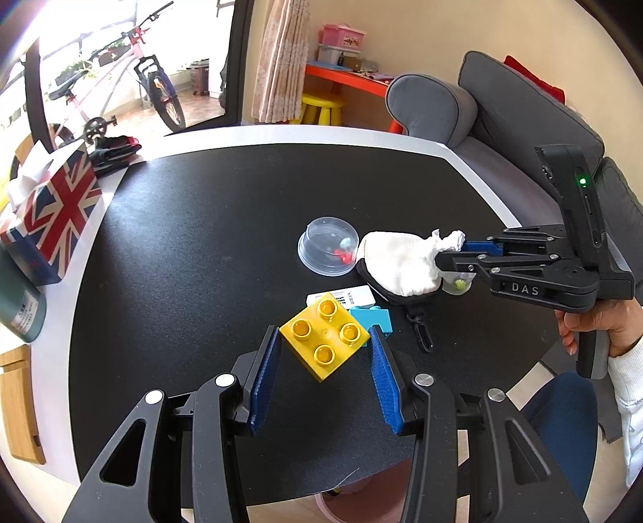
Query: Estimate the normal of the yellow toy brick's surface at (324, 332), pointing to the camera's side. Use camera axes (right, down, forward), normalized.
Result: [0.06, -0.54, -0.84]
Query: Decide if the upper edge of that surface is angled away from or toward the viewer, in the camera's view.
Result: Away from the viewer.
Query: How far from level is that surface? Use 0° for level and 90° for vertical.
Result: 9 deg.
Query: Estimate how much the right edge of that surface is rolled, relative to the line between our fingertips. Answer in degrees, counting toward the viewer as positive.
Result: -3
